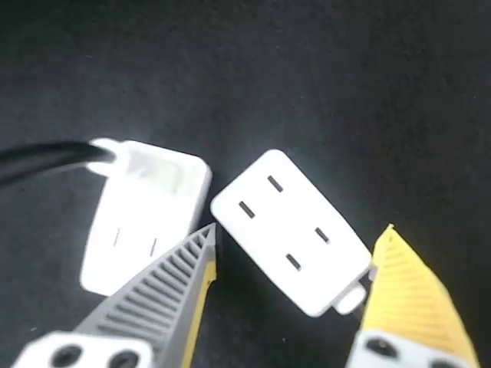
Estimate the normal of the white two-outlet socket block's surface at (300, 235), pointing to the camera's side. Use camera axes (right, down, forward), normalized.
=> x=-0.01, y=-0.06, z=-1.00
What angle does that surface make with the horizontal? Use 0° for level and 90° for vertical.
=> 1°
